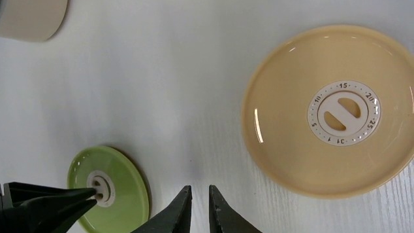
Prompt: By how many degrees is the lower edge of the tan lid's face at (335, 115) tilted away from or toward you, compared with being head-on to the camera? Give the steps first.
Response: Normal (right, down, forward): x=-0.44, y=0.06, z=-0.90
Result: Away from me by 3°.

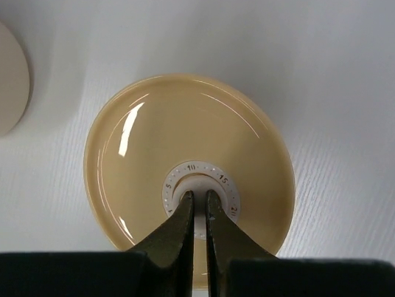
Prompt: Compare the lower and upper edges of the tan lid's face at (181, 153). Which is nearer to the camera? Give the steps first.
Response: Normal (right, down, forward): x=-0.19, y=0.22, z=-0.96
Result: The upper edge.

